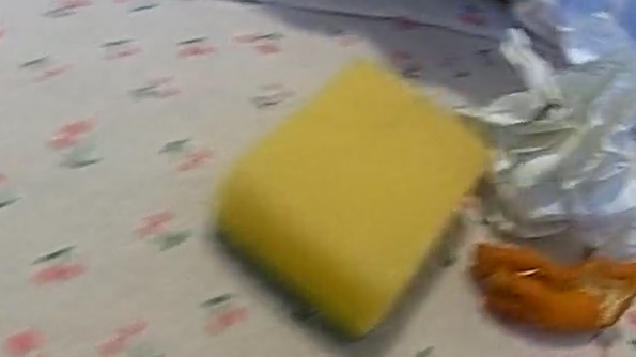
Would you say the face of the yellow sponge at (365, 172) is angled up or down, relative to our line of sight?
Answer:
Up
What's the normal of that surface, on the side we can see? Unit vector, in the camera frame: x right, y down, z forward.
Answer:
(0.35, -0.62, -0.70)
